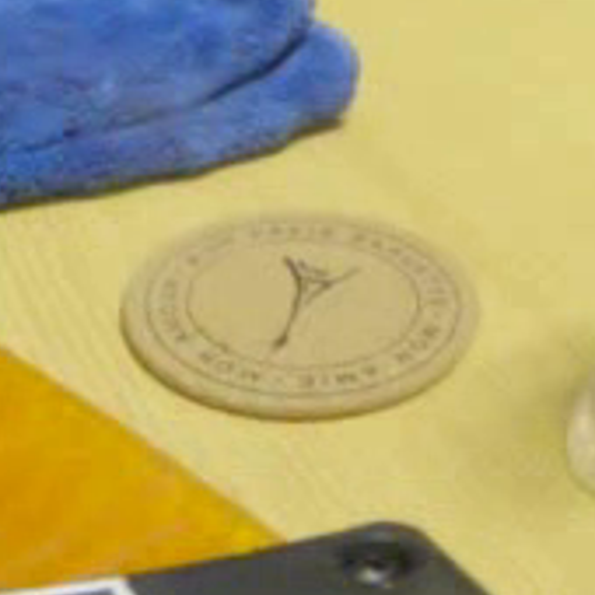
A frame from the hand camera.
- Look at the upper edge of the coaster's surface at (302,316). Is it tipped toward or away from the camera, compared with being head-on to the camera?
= away
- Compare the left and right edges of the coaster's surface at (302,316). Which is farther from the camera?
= right
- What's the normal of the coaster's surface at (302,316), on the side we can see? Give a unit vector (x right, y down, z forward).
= (0.10, -0.76, -0.64)
